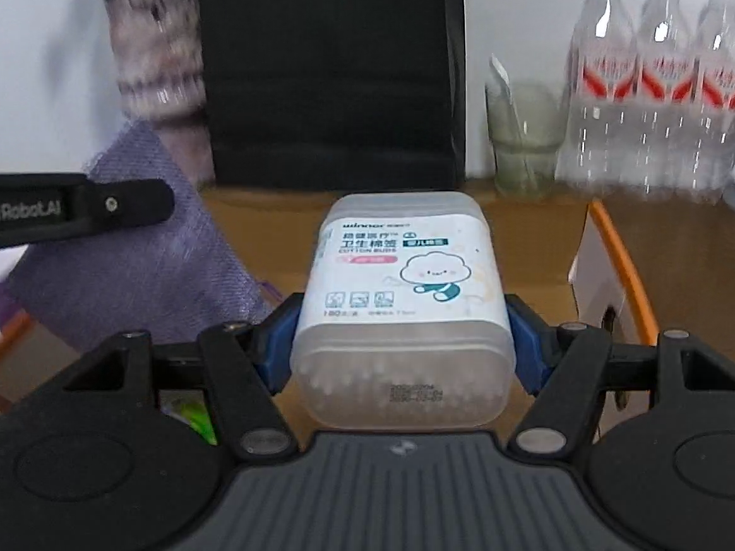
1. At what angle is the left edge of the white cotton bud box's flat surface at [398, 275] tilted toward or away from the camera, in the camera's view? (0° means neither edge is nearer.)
Away from the camera by 2 deg
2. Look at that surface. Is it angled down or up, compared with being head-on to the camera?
Up
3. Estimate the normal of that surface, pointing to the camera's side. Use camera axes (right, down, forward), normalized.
[-0.06, -0.74, -0.68]
